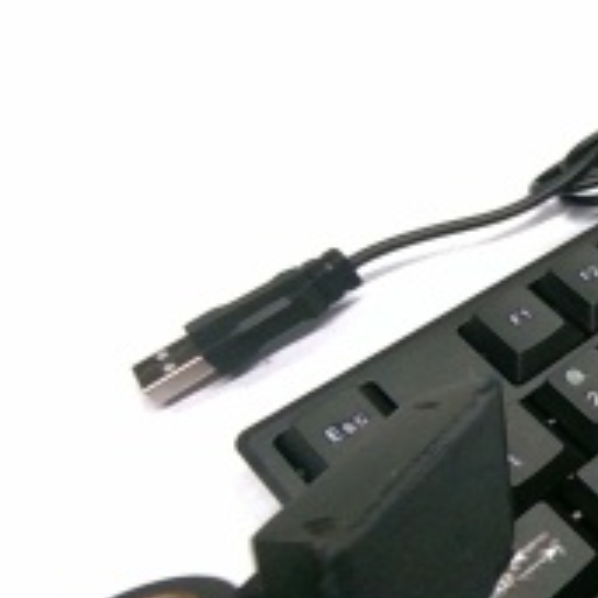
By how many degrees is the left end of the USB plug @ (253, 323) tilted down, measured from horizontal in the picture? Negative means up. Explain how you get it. Ends: left (143, 391); right (351, 263)
Result: 31
